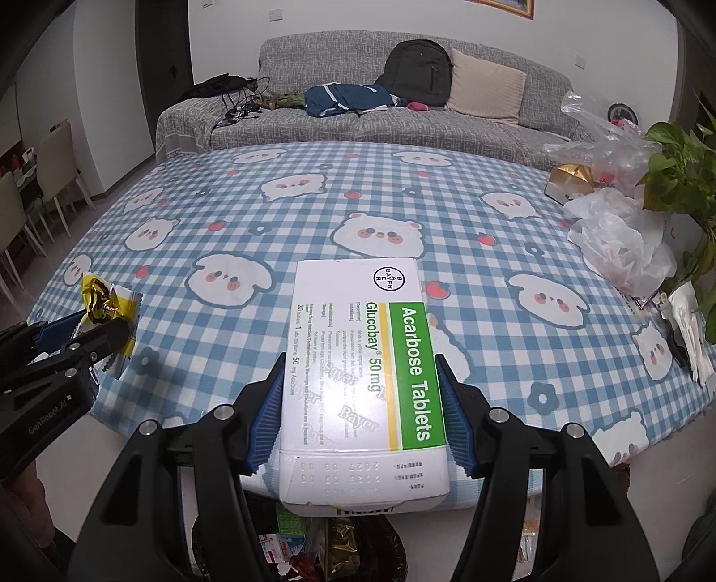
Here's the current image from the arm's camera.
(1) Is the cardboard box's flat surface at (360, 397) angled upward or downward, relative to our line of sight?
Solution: upward
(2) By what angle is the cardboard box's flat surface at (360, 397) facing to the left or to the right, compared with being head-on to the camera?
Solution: 0°
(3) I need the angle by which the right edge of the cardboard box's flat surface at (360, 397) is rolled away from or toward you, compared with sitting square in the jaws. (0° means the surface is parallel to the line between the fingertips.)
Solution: 1° away from me
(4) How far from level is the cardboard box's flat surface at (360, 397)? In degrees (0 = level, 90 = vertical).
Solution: 4°
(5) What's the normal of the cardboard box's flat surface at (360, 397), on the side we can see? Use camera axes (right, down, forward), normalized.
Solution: [0.00, -0.61, -0.79]
